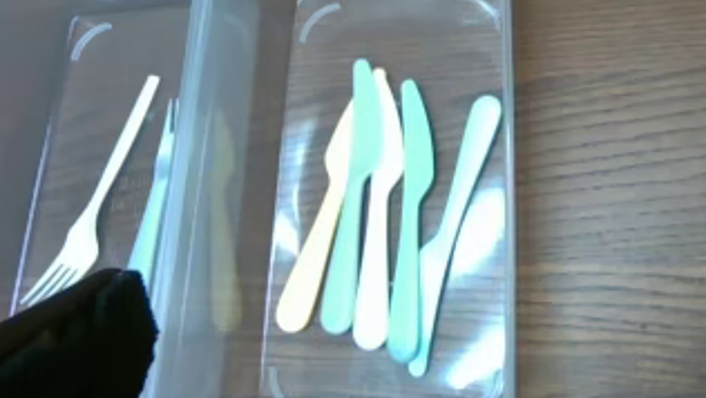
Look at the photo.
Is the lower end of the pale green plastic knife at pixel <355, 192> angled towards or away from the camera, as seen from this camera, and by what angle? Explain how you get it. Ends: lower <333, 334>; upper <376, 61>
Axis, upper to lower (right, down, forward): x=-0.14, y=0.99, z=-0.10
Result: 6° towards the camera
